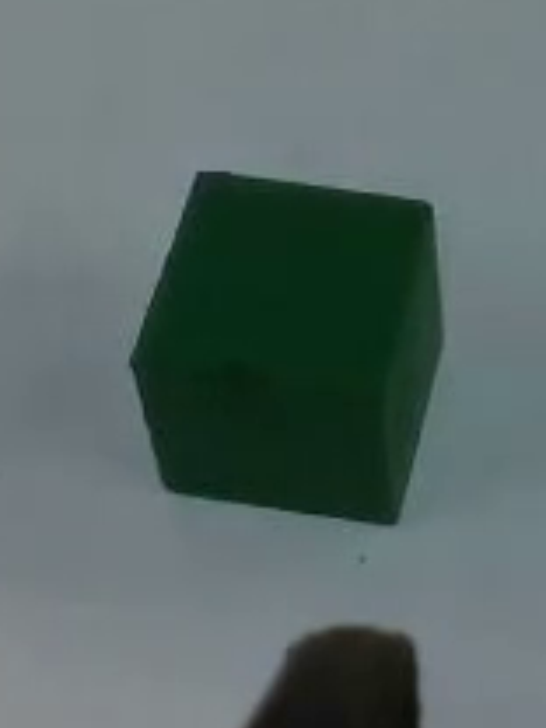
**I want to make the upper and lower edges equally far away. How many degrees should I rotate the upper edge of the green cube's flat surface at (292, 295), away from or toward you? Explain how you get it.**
Normal (right, down, forward): [-0.11, -0.58, -0.81]
Result: Turn it 38 deg toward me.

